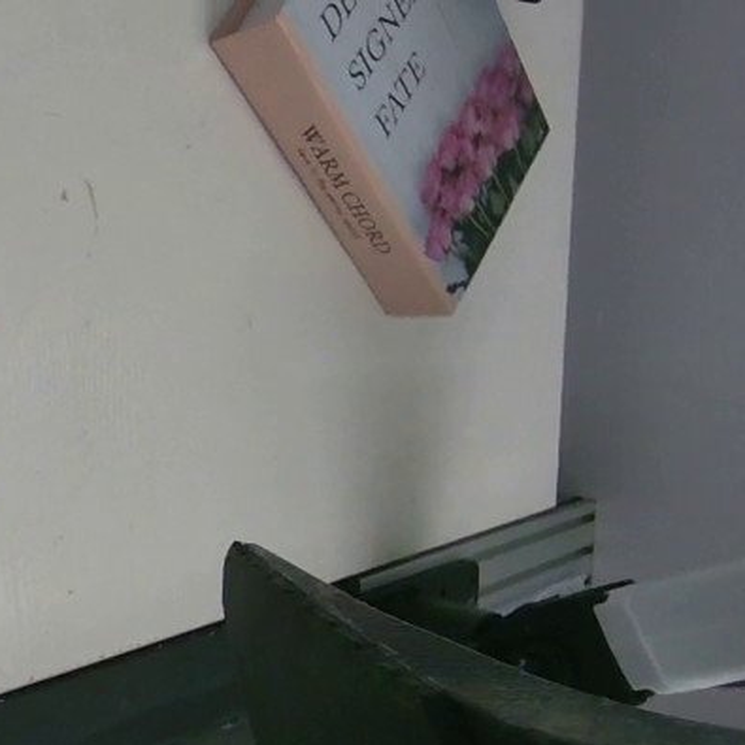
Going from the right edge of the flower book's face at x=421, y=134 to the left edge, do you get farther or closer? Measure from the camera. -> Closer.
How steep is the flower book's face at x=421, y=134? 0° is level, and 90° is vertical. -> 1 deg.
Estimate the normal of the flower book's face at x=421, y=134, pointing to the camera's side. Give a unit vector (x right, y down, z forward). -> x=0.84, y=0.02, z=-0.55
